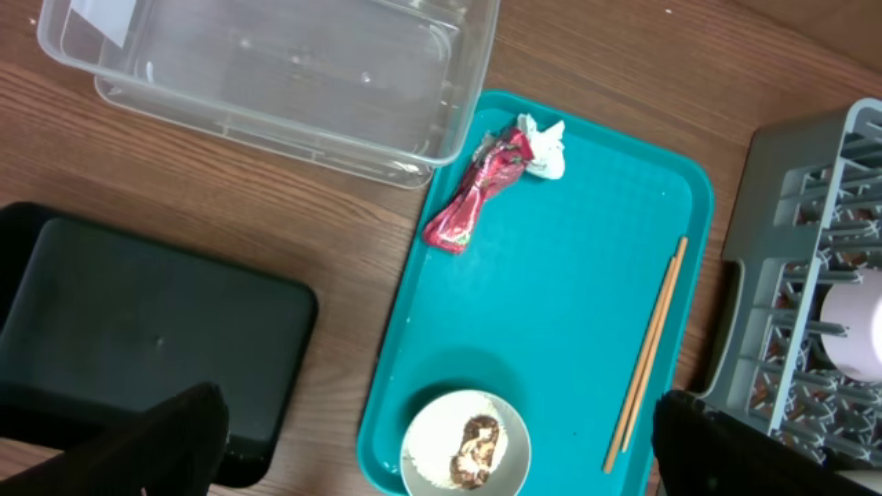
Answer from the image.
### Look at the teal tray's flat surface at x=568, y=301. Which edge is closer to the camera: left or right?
left

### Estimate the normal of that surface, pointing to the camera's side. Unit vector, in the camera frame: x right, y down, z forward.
(0.15, -0.04, -0.99)

